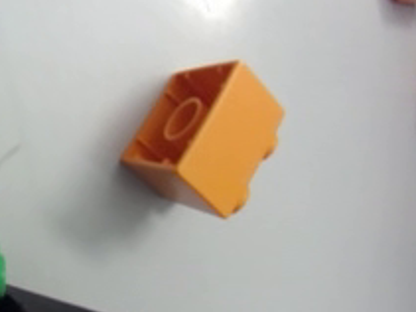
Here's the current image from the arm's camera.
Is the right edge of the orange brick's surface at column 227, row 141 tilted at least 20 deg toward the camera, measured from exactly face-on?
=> no
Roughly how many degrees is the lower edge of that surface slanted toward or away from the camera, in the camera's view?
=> 2 deg away
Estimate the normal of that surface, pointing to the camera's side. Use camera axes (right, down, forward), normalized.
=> [0.56, 0.06, -0.83]
